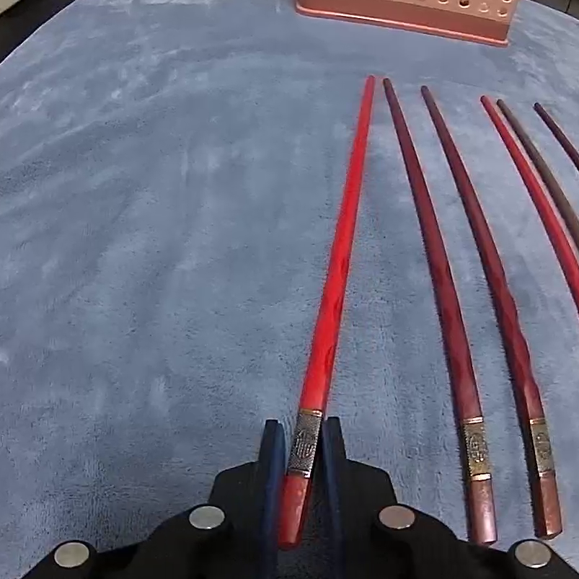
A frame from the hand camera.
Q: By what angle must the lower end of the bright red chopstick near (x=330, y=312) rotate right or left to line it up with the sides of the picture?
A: turn it right by 10°
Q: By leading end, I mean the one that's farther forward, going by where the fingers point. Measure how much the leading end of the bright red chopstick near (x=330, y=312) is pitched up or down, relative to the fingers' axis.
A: up by 43°
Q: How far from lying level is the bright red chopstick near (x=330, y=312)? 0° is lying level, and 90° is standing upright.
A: 0°
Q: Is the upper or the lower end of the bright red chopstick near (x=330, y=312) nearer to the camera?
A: lower
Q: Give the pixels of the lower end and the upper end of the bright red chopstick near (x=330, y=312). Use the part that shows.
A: (x=284, y=548) and (x=371, y=75)
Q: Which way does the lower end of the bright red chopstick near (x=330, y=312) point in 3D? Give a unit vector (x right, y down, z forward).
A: (-0.20, 0.80, -0.56)
